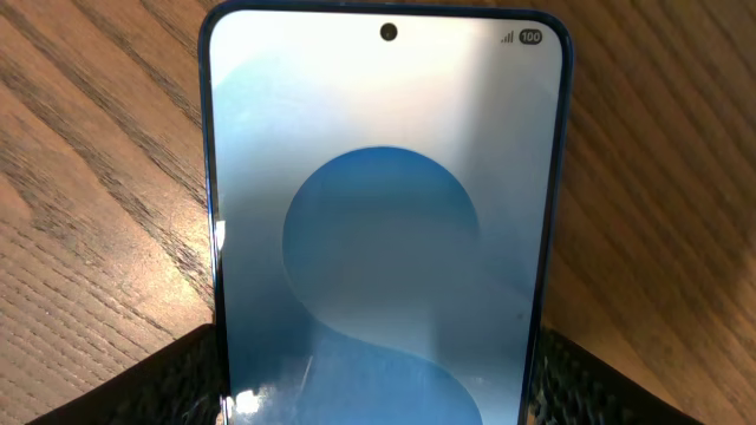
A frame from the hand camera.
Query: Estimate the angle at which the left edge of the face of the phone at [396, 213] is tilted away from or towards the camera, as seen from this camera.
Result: towards the camera by 4°
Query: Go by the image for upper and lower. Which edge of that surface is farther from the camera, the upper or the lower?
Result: the lower edge
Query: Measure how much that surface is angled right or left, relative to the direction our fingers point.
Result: right by 1°
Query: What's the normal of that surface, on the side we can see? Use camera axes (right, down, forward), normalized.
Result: [0.01, 0.19, -0.98]
